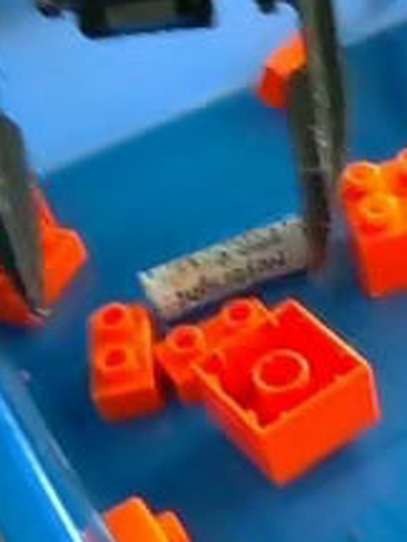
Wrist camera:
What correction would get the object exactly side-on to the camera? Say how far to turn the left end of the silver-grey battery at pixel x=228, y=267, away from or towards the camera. turn it away from the camera by 6 degrees
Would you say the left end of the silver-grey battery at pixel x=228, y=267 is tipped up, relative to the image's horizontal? no
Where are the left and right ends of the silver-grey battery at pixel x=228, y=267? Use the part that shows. x=146, y=298 and x=308, y=238
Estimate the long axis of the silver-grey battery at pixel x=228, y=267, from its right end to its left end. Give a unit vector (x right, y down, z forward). x=-0.93, y=0.36, z=-0.07
